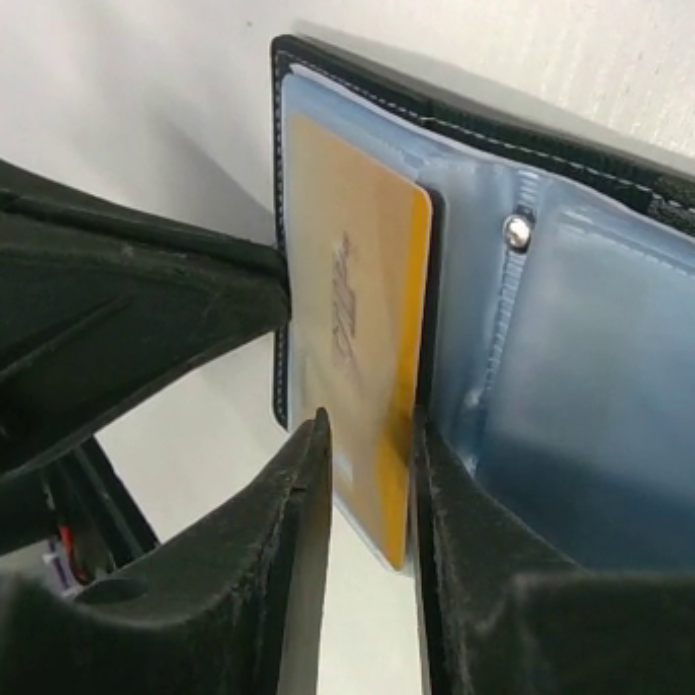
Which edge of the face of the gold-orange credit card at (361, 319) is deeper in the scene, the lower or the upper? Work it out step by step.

Normal (right, down, forward): (-0.87, 0.22, -0.44)
Result: the lower edge

